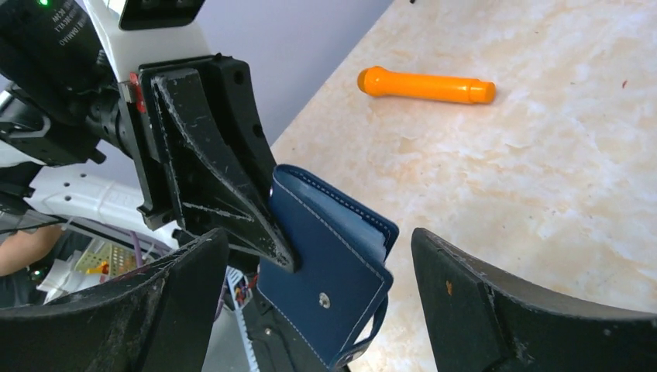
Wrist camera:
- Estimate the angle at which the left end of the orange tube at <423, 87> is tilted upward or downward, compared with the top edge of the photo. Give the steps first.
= Ends: left <357, 80>; right <495, 94>
Result: 6 deg up
